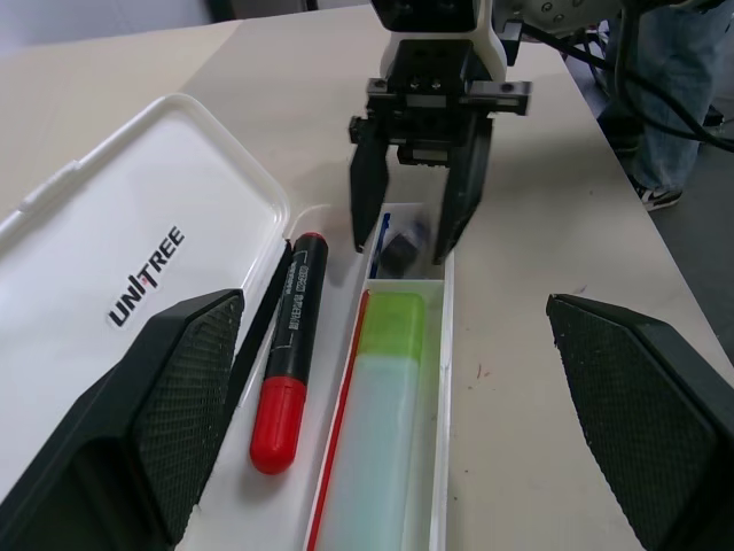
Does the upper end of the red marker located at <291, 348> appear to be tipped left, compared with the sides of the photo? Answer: no
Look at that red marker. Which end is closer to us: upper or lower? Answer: lower
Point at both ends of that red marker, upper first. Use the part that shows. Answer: <311, 232> and <270, 475>
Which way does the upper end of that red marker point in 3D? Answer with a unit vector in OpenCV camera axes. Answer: x=0.02, y=-0.69, z=0.72
